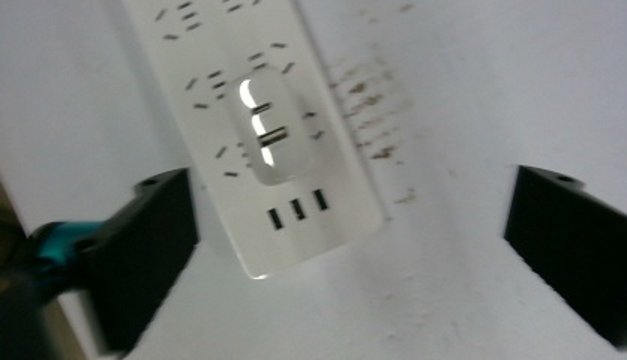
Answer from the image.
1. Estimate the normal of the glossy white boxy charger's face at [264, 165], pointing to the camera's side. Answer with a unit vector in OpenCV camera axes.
[-0.01, 0.04, -1.00]
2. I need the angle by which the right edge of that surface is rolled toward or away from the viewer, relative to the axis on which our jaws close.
0 degrees
